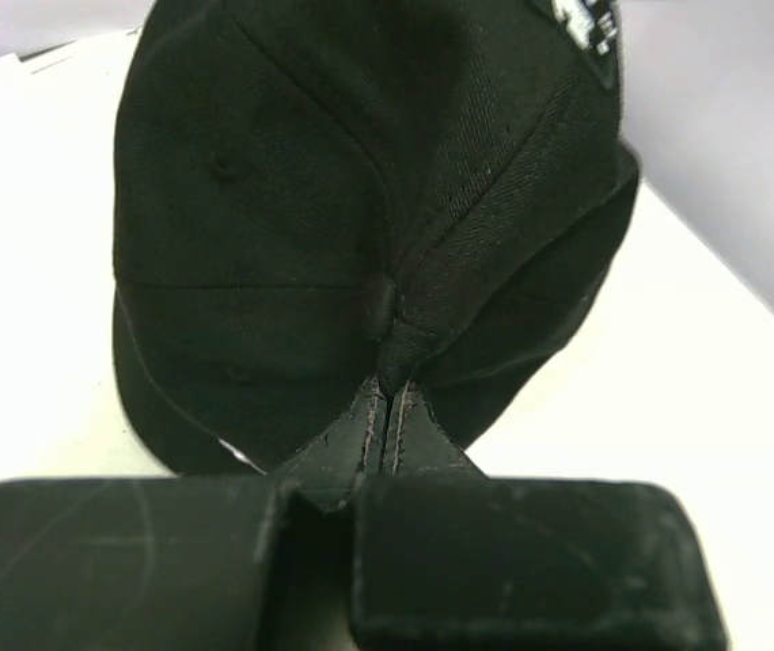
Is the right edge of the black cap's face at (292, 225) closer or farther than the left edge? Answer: Closer.
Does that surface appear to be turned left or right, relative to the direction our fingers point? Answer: Left.
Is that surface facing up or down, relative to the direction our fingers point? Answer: Up.
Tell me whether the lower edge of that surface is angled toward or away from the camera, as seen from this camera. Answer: Away from the camera.
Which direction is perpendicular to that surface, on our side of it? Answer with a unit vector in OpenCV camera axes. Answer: x=-0.36, y=0.28, z=-0.89
